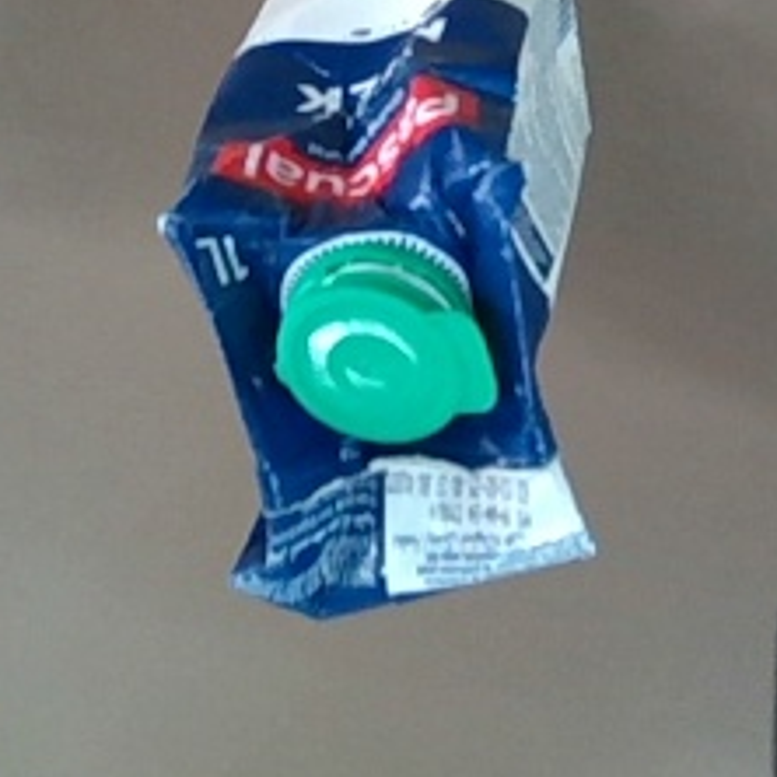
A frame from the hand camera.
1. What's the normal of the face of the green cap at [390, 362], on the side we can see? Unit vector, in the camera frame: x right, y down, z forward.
[-0.26, 0.61, -0.75]
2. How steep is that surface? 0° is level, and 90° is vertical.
11°
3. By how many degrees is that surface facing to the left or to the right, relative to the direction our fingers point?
left by 13°
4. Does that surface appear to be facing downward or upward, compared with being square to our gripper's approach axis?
down
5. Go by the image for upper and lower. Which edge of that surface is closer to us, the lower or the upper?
upper
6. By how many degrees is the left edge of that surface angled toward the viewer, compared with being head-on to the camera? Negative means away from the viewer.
-19
